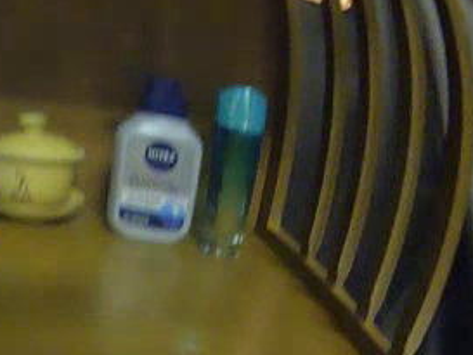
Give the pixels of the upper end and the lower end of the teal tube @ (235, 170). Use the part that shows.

(243, 84) and (217, 256)

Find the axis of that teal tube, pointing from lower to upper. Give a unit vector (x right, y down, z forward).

x=0.22, y=-0.96, z=-0.19

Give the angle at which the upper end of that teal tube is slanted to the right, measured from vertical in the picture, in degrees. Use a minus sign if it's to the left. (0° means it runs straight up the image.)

9

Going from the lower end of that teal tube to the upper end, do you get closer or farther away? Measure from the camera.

closer

